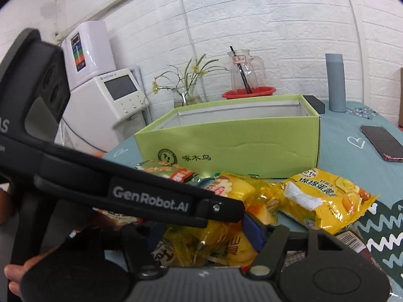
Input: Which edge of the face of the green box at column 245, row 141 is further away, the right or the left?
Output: the left edge
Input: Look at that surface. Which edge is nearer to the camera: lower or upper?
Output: the upper edge
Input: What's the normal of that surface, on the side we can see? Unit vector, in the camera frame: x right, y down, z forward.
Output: x=-0.34, y=0.45, z=-0.83
